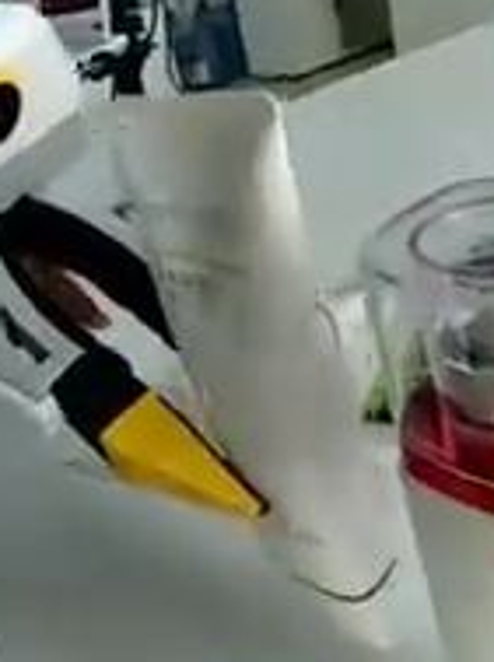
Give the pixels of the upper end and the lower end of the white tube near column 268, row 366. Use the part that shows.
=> column 174, row 82 and column 382, row 643
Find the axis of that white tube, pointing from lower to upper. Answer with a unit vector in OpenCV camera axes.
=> [-0.32, -0.86, -0.39]
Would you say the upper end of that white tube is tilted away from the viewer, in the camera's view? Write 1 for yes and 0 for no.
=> 0
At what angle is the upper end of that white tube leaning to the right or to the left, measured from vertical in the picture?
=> 20° to the left.
